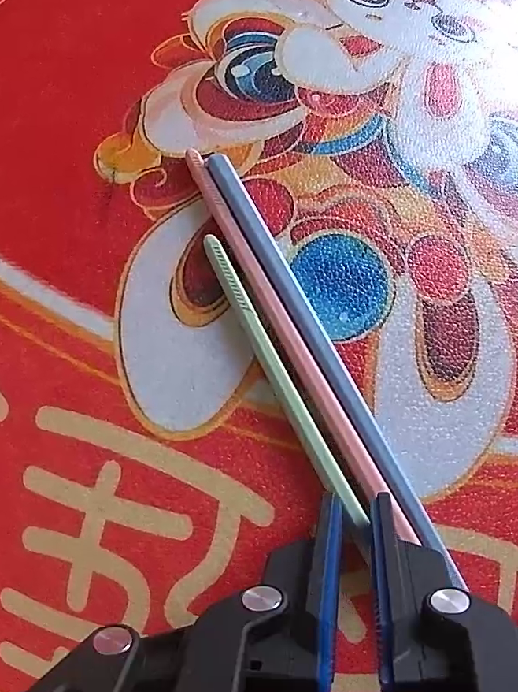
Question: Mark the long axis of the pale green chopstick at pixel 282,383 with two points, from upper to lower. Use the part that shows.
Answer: 207,235 and 361,529

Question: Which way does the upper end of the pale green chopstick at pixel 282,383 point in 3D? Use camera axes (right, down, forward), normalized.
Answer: (-0.44, -0.84, 0.31)

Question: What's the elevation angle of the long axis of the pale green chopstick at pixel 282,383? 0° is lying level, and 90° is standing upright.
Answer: 2°

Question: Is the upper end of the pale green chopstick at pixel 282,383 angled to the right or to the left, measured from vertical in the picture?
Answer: to the left

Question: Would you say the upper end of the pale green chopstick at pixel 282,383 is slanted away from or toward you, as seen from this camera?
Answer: away from me

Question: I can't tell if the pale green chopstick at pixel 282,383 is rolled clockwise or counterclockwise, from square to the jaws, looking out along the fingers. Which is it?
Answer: counterclockwise

